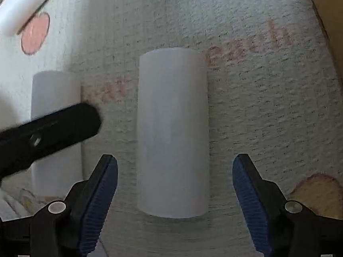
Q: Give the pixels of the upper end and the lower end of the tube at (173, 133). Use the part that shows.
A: (173, 48) and (174, 218)
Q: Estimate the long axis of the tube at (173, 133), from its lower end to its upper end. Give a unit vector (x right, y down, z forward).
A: (-0.01, -1.00, 0.04)
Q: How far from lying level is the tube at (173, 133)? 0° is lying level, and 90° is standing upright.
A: 0°.
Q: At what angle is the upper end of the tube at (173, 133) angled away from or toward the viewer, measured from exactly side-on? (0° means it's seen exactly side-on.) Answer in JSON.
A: {"direction": "away", "degrees": 1}
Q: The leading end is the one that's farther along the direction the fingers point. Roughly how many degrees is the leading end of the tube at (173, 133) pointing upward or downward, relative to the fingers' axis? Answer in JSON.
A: {"direction": "up", "degrees": 65}
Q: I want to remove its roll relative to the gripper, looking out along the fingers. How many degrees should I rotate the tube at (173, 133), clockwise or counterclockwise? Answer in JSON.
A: {"turn": "CW", "degrees": 1}
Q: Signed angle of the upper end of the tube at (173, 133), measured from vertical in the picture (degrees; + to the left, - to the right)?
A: 0
